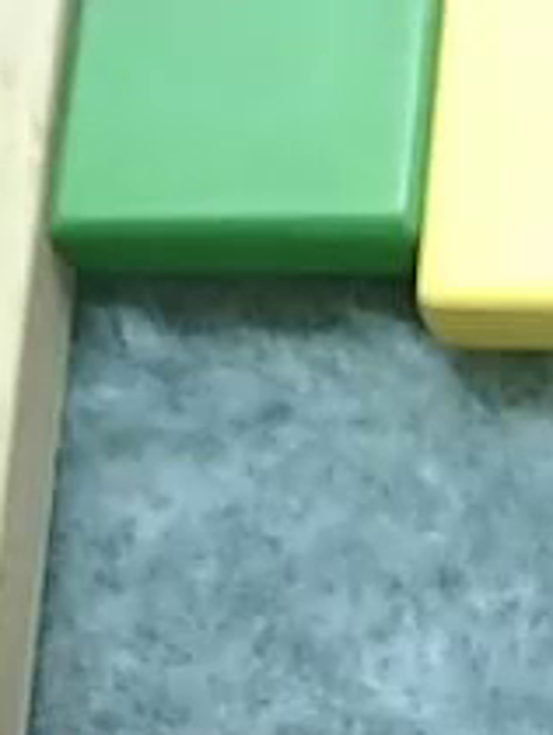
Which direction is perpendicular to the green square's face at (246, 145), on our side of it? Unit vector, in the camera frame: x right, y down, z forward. [-0.32, -0.42, -0.85]
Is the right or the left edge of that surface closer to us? Right.
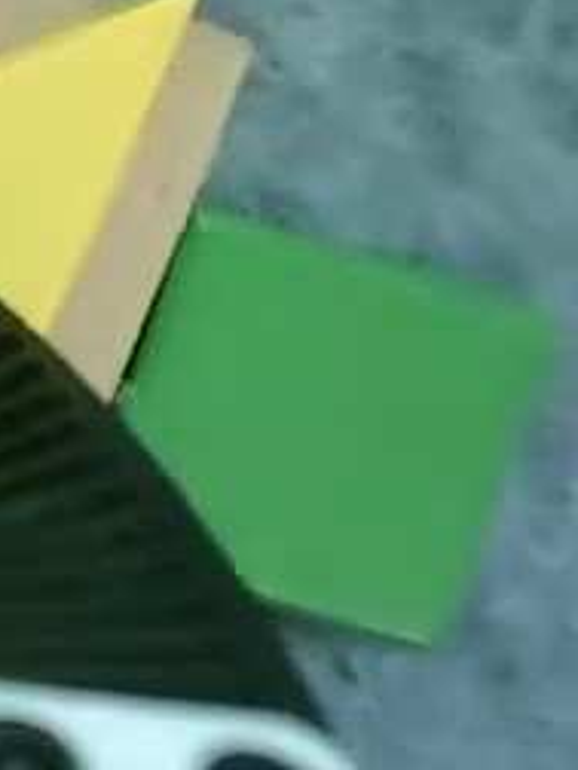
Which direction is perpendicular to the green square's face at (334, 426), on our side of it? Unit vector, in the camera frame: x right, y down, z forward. [0.32, 0.28, -0.91]
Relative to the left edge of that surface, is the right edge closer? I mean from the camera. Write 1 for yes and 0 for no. 0
